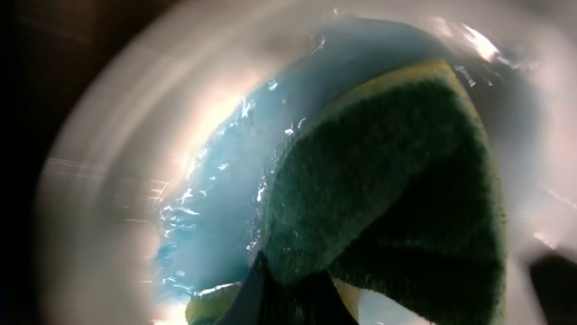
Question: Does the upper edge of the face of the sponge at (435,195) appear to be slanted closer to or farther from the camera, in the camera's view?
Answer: closer

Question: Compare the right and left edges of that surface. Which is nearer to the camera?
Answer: left

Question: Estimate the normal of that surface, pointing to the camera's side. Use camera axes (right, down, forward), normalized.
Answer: [0.26, 0.33, -0.91]

